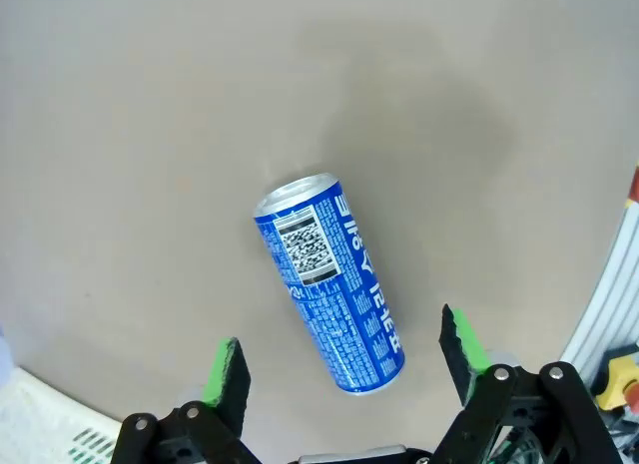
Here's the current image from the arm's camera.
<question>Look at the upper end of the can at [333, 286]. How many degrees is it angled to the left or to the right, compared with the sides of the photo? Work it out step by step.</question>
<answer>Ends: upper [289, 183]; lower [377, 390]
Result: To the left by 23 degrees</answer>
